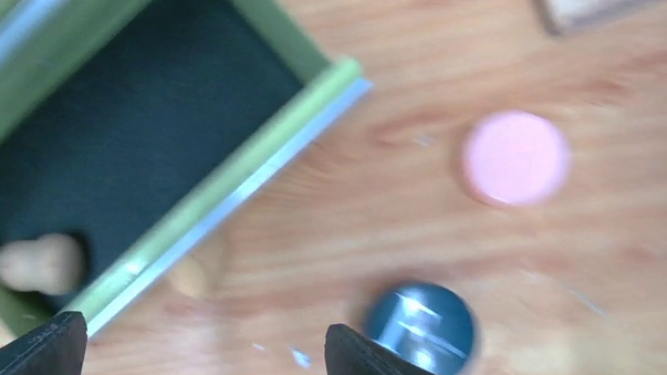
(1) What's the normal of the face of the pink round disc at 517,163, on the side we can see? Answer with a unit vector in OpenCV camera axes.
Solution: x=0.10, y=-0.18, z=-0.98
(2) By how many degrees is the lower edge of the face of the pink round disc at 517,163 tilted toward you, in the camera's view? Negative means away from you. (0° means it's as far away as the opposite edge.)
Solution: 13
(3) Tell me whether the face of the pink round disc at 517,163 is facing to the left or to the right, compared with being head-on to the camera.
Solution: right
